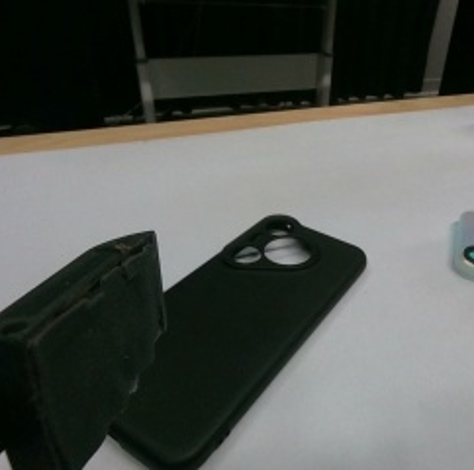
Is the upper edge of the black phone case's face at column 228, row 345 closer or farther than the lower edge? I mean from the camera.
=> Farther
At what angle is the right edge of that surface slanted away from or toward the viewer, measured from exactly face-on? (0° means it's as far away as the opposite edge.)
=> Toward the viewer by 5°
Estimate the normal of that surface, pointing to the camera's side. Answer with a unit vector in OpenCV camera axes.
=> [-0.03, -0.82, -0.57]
